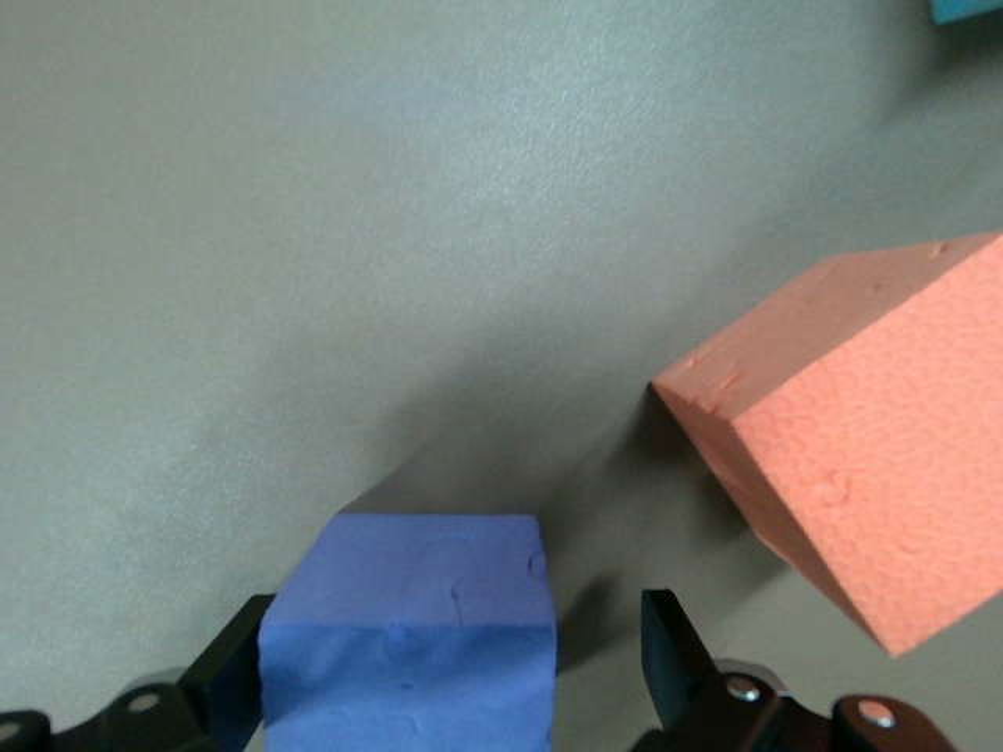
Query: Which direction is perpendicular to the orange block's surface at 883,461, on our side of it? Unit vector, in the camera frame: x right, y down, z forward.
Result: (-0.03, 0.14, -0.99)
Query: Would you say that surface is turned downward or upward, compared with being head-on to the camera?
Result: down
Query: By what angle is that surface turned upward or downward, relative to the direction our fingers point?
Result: 1° down
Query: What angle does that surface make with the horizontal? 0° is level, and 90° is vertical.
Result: 1°
